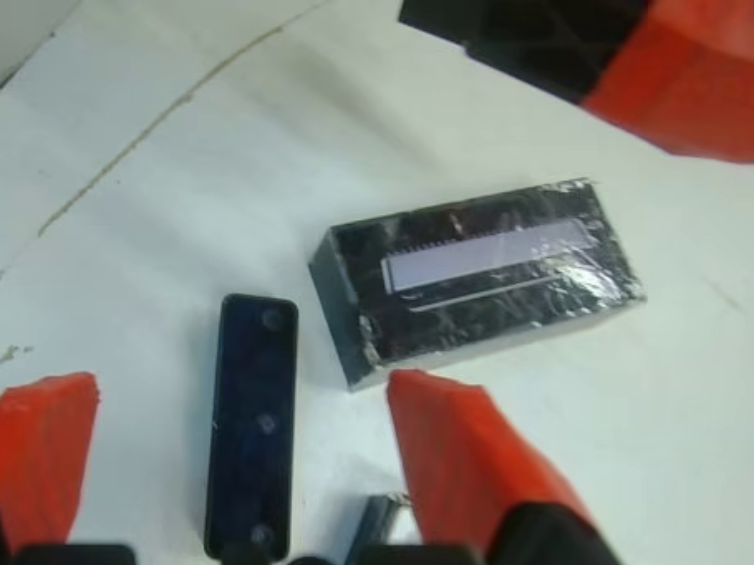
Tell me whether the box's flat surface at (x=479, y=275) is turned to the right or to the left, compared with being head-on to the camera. To the right
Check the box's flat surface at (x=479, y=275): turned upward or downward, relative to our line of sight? Upward
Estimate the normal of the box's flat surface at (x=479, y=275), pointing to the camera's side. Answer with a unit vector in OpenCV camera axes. [0.38, -0.44, -0.81]
